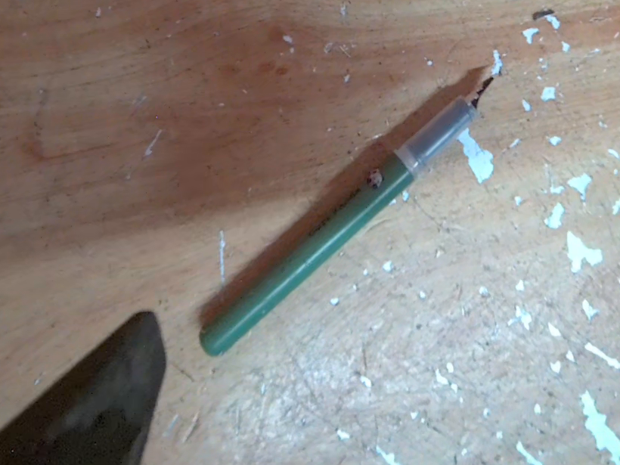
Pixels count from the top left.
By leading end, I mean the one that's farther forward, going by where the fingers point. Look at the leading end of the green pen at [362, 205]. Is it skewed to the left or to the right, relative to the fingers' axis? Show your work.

Ends: right [494, 81]; left [206, 352]
Axis, left to right (right, down, forward): x=0.77, y=-0.64, z=-0.09
Fingers: x=0.14, y=-0.71, z=0.69
Result: To the right.

